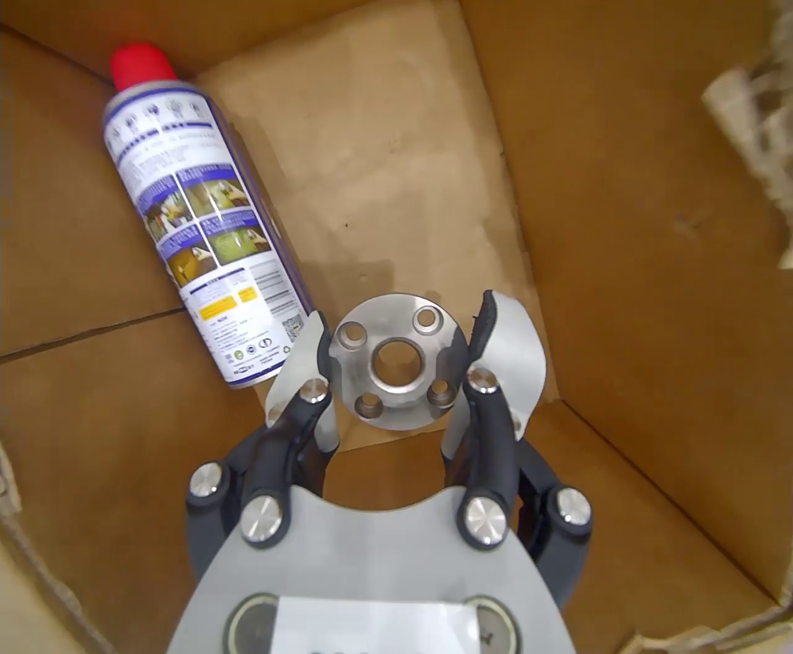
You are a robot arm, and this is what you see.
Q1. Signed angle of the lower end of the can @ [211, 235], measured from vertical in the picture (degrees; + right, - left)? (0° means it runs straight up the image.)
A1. 23

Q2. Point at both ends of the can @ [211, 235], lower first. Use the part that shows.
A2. [276, 376] and [133, 44]

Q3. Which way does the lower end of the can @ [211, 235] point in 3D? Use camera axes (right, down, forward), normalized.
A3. [0.35, 0.91, 0.22]

